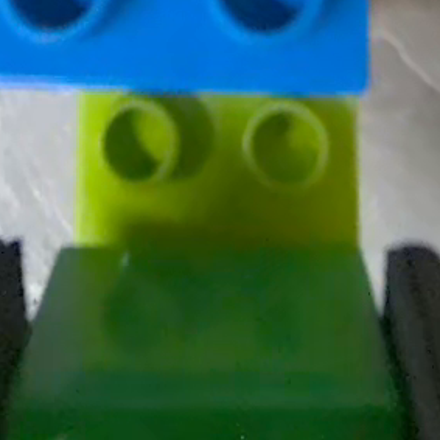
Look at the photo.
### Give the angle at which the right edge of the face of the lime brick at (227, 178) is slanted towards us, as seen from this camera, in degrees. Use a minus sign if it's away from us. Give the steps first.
Normal (right, down, forward): [0.00, 0.40, -0.92]
Result: -1

